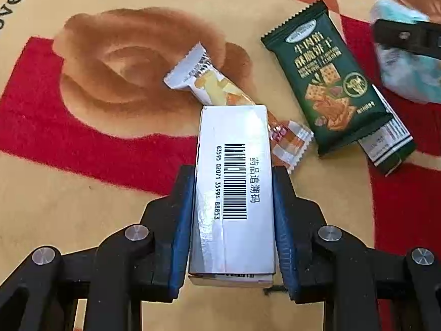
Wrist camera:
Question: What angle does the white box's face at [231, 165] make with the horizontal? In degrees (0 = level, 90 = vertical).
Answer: 16°.

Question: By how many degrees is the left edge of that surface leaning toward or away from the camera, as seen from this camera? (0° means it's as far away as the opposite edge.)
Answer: 4° away.

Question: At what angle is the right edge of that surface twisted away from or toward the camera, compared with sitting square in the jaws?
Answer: 4° toward.

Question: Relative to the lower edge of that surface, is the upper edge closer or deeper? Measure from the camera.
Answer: Deeper.

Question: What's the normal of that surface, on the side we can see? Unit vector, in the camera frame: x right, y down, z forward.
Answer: [-0.08, -0.49, -0.87]

